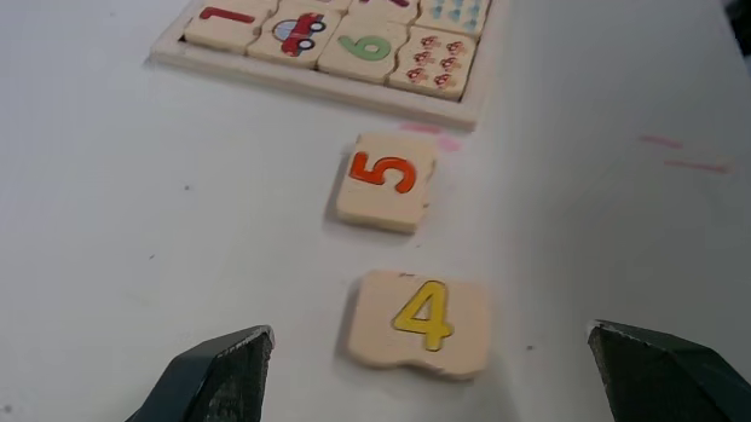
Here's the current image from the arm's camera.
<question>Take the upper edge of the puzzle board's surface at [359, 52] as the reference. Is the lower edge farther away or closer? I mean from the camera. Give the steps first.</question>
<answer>Normal (right, down, forward): x=0.06, y=-0.59, z=-0.80
Result: Closer</answer>
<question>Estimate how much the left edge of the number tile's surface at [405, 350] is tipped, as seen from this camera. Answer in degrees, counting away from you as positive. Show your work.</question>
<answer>Normal (right, down, forward): x=-0.01, y=-0.65, z=-0.76
Result: -3</answer>
